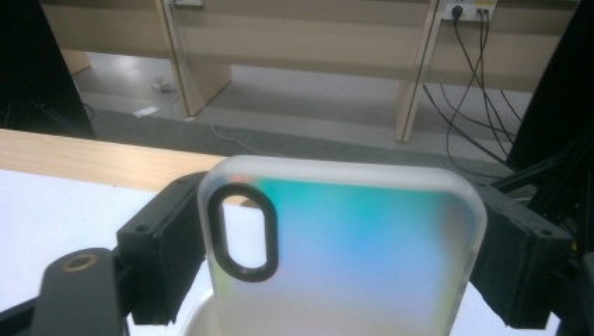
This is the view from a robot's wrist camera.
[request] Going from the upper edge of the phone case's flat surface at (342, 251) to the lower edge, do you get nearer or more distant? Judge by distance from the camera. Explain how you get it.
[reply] Normal (right, down, forward): [-0.09, 0.38, -0.92]
Result: More distant
